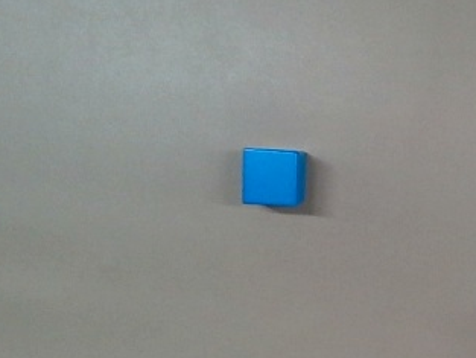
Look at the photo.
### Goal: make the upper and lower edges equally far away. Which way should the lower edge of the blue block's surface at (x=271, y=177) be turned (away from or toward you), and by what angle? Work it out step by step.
Normal (right, down, forward): (-0.23, 0.00, -0.97)
Result: 0°

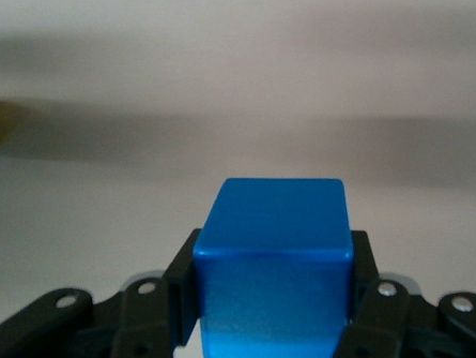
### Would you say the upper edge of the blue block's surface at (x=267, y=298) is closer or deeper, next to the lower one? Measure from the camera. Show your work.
Normal (right, down, forward): (-0.16, 0.42, -0.89)
Result: Closer

